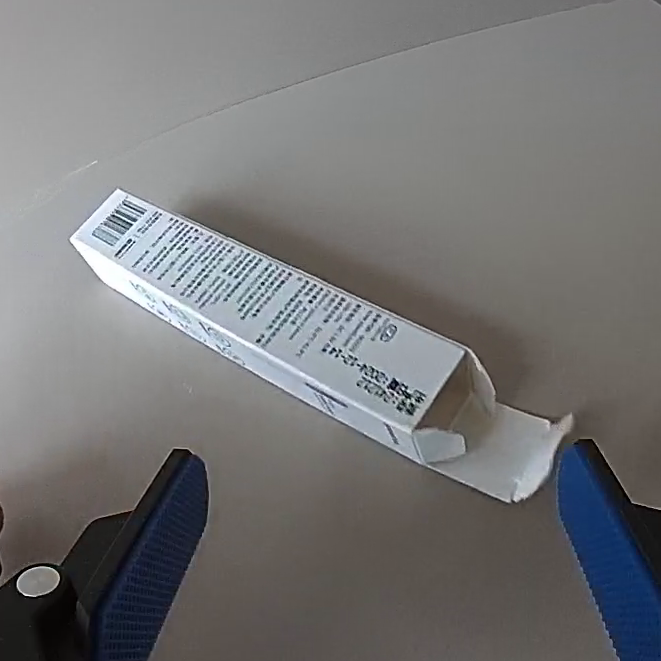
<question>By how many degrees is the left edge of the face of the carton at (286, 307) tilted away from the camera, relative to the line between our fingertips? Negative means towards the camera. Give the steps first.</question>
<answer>Normal (right, down, forward): [-0.19, -0.55, -0.82]
Line between the fingertips: [1.00, 0.00, -0.08]
Result: 8</answer>
